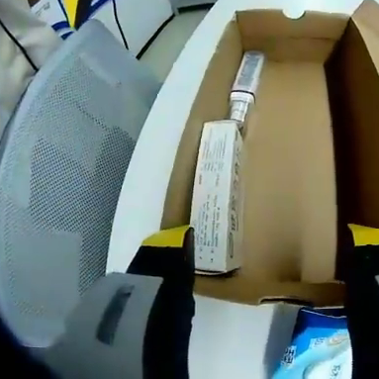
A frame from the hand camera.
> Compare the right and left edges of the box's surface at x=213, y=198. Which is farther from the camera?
Left
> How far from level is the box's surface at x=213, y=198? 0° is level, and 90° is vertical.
2°
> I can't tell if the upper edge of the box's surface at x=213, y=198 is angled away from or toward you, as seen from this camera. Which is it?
Away
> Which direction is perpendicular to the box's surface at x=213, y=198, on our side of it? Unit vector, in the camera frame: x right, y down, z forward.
x=-0.33, y=-0.29, z=-0.90
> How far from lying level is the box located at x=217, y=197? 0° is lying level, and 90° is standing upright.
3°
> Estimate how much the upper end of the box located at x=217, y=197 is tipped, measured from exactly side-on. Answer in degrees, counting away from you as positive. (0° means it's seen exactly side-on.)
13
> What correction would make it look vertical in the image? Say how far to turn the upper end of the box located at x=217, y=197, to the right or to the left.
Turn it left by 2°
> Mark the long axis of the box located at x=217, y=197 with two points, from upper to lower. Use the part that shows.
x=222, y=120 and x=217, y=274
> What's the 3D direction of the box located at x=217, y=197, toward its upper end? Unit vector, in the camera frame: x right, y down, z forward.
x=0.10, y=-0.97, z=0.23
